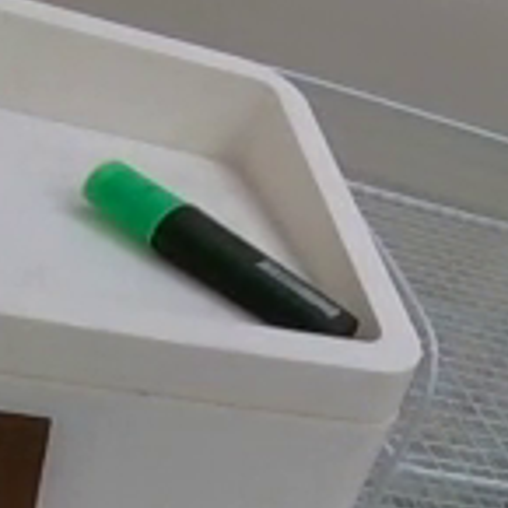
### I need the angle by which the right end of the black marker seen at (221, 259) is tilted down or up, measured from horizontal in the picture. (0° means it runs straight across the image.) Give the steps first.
Ends: right (350, 339); left (89, 176)
Result: down by 32 degrees

